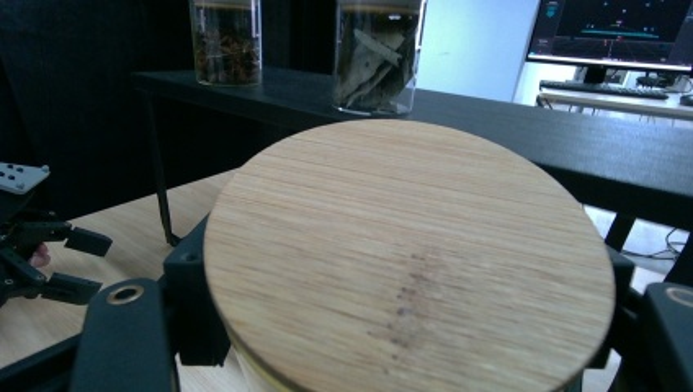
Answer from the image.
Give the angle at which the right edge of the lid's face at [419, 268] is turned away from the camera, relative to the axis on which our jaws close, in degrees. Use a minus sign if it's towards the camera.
0

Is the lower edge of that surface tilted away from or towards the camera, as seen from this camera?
Towards.

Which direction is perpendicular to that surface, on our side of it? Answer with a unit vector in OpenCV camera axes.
(0.01, -0.78, -0.63)

